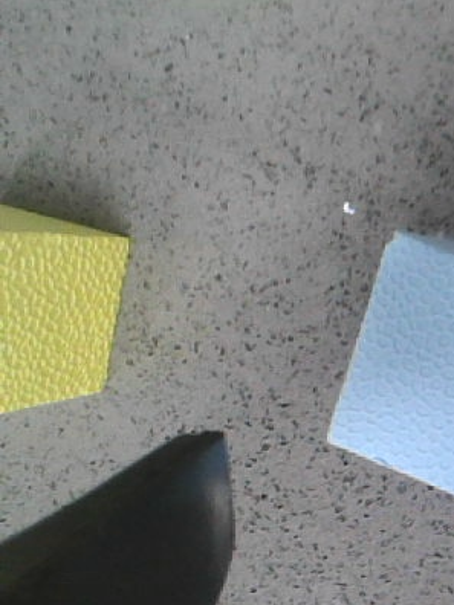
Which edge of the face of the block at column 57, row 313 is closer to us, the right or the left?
the left edge
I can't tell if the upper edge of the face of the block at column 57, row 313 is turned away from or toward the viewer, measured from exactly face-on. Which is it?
toward the viewer
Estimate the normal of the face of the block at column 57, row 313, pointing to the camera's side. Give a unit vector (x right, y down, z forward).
(0.82, 0.25, -0.51)
